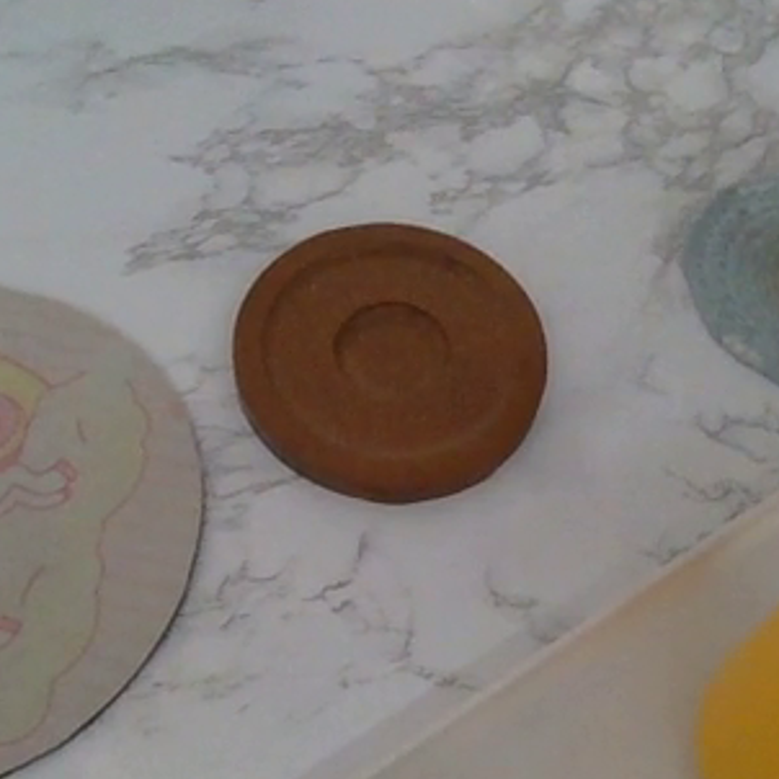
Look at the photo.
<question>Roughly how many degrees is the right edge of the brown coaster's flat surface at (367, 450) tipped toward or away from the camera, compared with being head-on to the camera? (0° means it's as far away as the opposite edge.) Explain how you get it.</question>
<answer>Normal (right, down, forward): [0.06, -0.53, -0.84]
Result: 3 deg away</answer>
